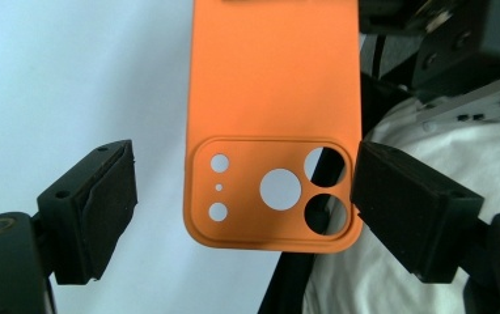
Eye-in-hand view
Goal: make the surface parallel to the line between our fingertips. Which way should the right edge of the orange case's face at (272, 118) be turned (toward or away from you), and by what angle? turn it away from me by 5°
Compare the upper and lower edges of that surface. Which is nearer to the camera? the lower edge
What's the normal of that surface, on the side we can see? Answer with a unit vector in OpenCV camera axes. x=0.00, y=-0.11, z=-0.99
